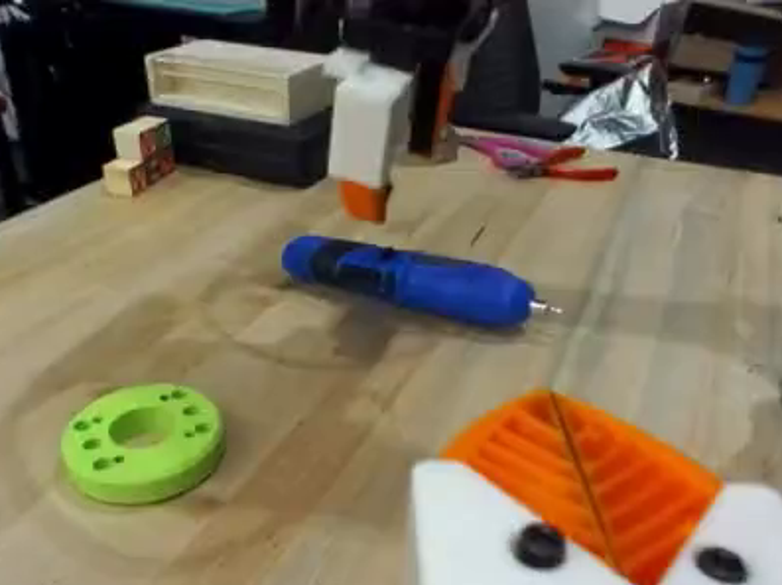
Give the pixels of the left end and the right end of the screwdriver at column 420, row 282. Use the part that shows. column 283, row 249 and column 559, row 314
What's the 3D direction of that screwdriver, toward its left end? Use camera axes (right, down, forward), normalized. x=-0.90, y=-0.22, z=0.37
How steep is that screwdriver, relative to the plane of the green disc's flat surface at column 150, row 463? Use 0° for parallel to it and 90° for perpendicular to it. 1 degree
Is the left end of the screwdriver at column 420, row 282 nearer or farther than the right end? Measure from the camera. Farther
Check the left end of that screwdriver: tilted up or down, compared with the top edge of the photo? Up
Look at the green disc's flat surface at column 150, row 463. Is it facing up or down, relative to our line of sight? Up
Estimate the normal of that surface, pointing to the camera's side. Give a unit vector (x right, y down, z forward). x=0.04, y=-0.87, z=-0.49
